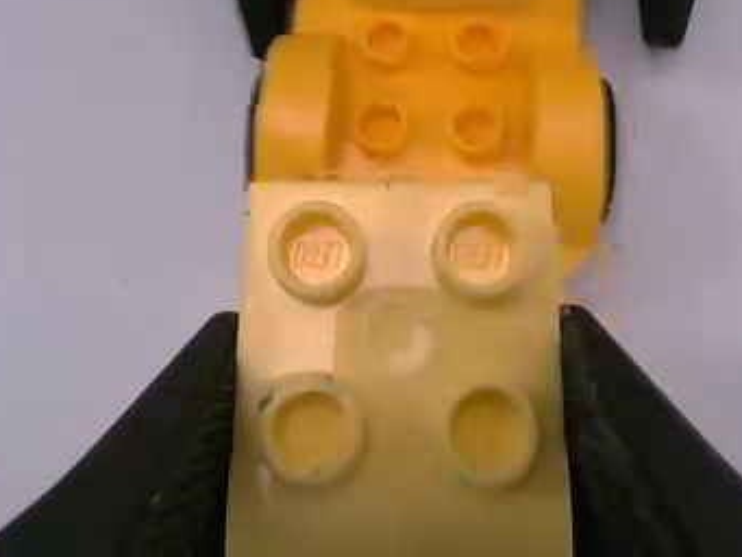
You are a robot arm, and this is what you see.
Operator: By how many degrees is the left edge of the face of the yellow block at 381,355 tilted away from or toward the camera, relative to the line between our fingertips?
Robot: 1° away from the camera.
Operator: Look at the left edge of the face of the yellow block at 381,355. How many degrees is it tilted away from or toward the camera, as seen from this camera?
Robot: 2° away from the camera.
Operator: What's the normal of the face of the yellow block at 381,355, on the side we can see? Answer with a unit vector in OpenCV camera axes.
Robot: (-0.05, -0.15, -0.99)
